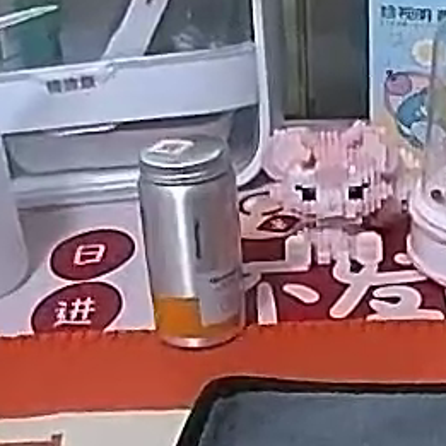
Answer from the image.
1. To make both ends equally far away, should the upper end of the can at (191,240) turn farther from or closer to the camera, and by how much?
turn it farther from the camera by 23°
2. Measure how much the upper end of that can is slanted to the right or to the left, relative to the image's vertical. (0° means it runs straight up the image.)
left by 7°
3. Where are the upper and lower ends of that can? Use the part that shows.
(178,133) and (204,347)
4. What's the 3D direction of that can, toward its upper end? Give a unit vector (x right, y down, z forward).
[-0.10, -0.92, -0.37]
